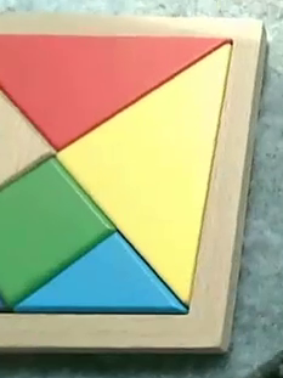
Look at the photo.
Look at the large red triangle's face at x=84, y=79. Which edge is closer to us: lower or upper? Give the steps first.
Normal (right, down, forward): x=-0.33, y=-0.48, z=-0.81
Result: Lower
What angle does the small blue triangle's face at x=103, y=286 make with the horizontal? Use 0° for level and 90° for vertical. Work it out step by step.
Normal (right, down, forward): x=-0.35, y=-0.44, z=-0.83
Up: x=-0.34, y=-0.47, z=-0.81
Result: 2°
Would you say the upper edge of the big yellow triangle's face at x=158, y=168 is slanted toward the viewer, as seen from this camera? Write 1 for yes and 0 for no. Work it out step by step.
Normal (right, down, forward): x=-0.31, y=-0.48, z=-0.82
Result: 0
